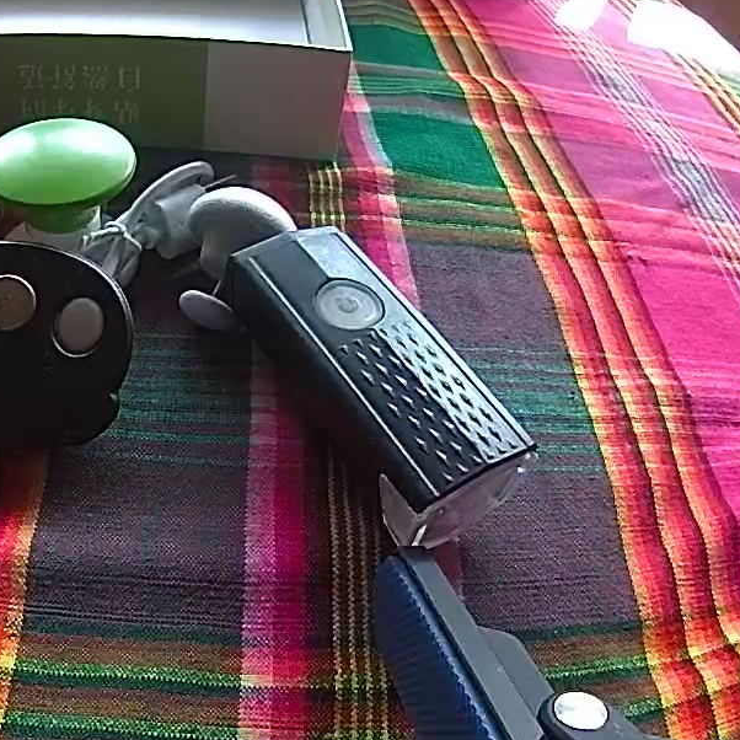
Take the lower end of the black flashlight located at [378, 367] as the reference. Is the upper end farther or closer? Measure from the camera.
farther
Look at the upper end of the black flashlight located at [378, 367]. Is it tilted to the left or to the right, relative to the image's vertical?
to the left
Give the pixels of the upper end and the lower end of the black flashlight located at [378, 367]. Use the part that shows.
[260, 230] and [490, 508]
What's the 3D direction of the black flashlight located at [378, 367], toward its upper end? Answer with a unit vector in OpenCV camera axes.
[-0.56, -0.67, 0.48]
